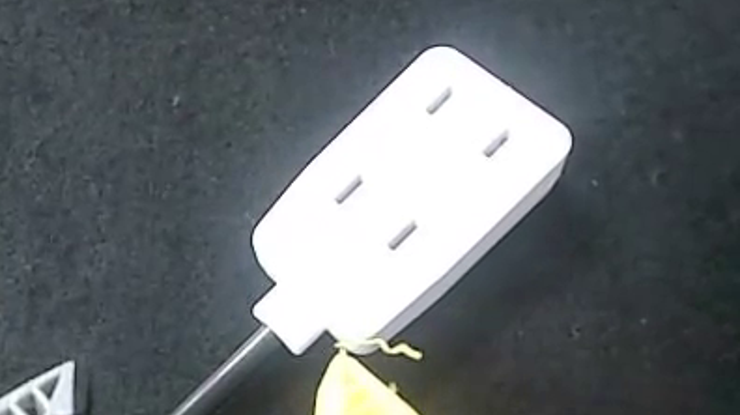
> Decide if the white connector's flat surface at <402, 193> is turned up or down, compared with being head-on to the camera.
up
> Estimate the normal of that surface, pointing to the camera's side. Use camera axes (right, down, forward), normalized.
x=-0.01, y=-0.30, z=-0.95
